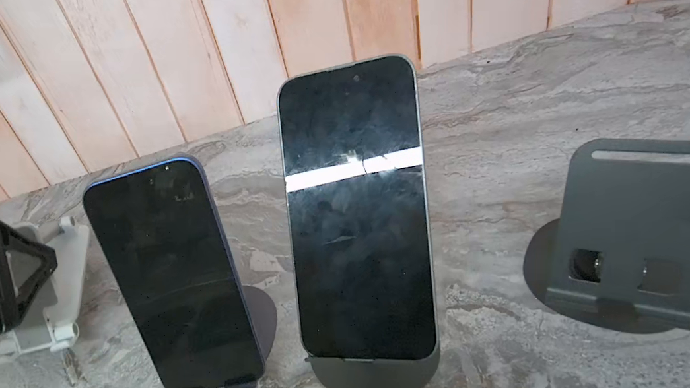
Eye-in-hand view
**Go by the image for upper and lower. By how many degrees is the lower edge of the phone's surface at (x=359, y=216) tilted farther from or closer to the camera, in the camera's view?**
3° farther from the camera.

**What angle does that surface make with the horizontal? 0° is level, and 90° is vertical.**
48°.

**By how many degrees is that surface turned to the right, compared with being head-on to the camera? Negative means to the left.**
-5

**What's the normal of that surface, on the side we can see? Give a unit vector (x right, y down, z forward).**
x=-0.12, y=0.01, z=-0.99

